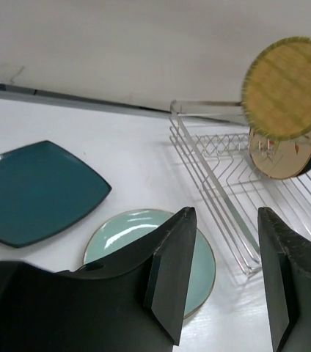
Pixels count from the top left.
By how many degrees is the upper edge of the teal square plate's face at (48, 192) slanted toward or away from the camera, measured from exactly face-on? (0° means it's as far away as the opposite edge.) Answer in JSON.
{"direction": "away", "degrees": 38}
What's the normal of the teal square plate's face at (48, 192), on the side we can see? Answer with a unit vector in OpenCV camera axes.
[0.17, -0.66, -0.73]
